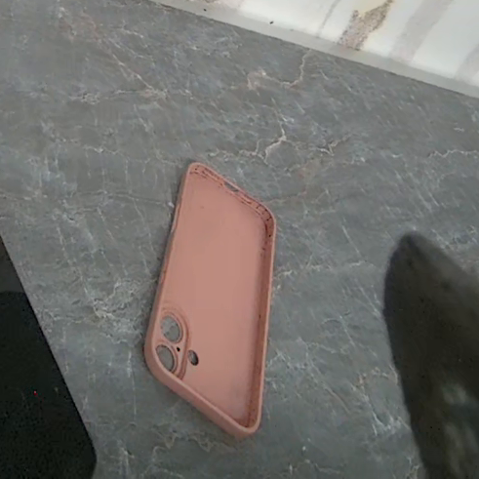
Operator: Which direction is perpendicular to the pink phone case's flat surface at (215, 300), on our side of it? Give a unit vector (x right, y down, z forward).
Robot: [0.53, -0.46, -0.71]
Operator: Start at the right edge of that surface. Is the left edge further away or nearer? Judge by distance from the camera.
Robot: nearer
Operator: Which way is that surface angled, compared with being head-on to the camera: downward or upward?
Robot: upward
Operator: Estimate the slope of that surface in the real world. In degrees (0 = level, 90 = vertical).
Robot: 0°
